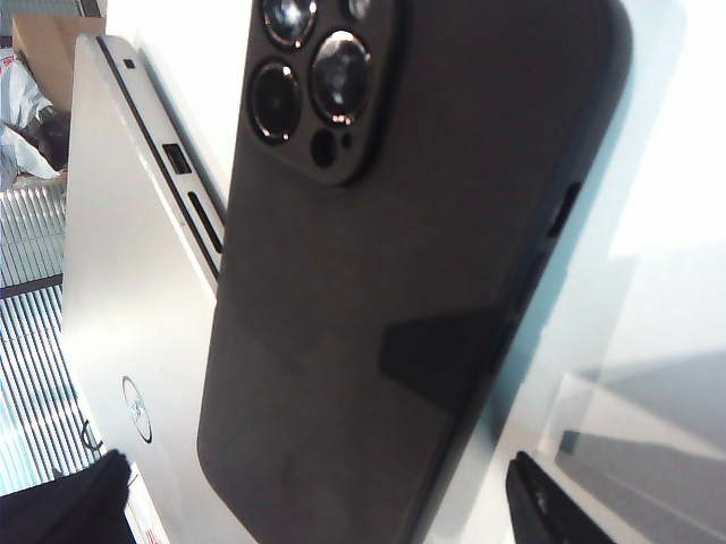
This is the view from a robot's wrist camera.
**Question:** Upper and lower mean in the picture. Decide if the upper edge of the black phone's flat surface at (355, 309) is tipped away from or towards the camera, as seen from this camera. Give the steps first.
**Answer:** Normal (right, down, forward): (-0.65, 0.21, -0.73)
Result: Towards.

